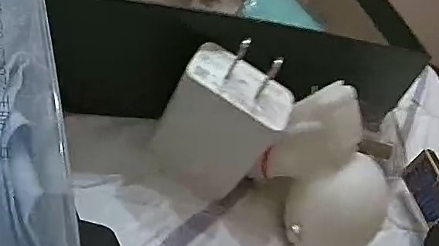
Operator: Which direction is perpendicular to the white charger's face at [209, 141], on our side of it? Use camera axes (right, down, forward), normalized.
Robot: [-0.27, 0.60, -0.75]
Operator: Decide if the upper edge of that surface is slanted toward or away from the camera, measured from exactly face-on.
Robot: toward
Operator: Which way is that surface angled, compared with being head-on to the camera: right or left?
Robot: left
